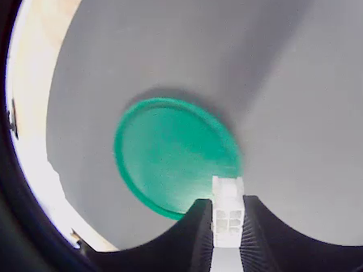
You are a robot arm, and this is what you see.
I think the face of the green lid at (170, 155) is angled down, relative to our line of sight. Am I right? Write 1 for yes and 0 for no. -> 1
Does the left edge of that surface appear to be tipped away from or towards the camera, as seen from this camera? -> away
